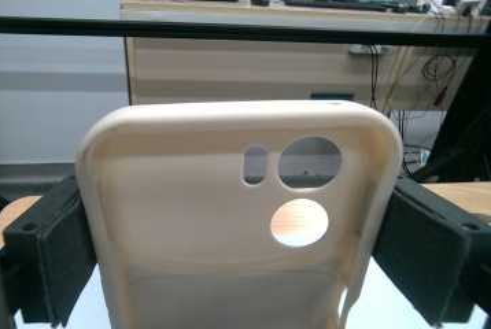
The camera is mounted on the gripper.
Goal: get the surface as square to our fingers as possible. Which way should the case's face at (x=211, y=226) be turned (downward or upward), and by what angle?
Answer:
Turn it 5° upward.
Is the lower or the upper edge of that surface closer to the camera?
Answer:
The upper edge.
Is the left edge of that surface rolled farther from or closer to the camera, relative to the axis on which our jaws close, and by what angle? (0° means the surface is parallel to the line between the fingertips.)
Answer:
3° closer to the camera.
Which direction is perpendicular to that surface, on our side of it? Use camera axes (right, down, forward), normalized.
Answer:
[0.18, 0.39, -0.90]
